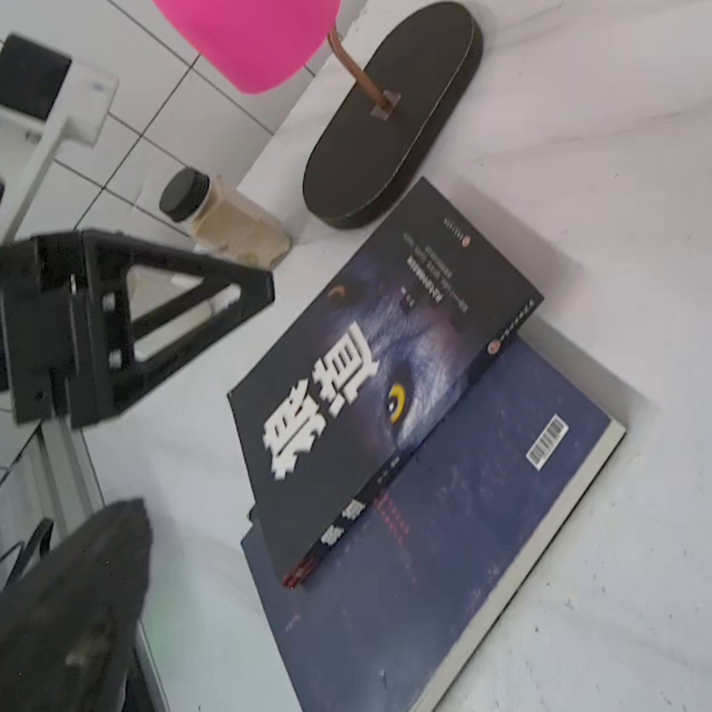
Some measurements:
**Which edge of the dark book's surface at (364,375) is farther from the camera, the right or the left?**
The left edge.

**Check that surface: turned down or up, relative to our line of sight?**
Up.

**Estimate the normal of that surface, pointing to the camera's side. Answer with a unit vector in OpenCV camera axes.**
[-0.66, -0.38, -0.65]

